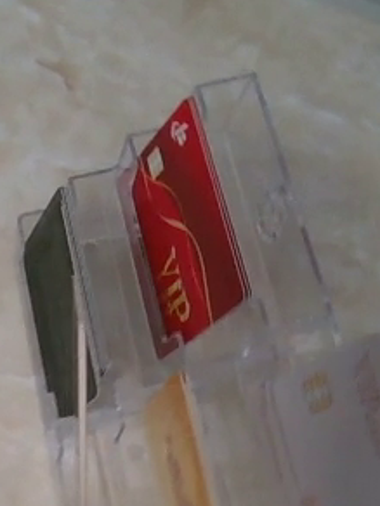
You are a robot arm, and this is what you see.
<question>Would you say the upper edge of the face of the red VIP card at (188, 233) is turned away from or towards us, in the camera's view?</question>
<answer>away</answer>
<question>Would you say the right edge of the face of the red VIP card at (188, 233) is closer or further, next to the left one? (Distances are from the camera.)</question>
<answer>closer</answer>
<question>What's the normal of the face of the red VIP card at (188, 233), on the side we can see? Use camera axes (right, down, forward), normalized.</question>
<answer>(-0.78, -0.09, -0.62)</answer>
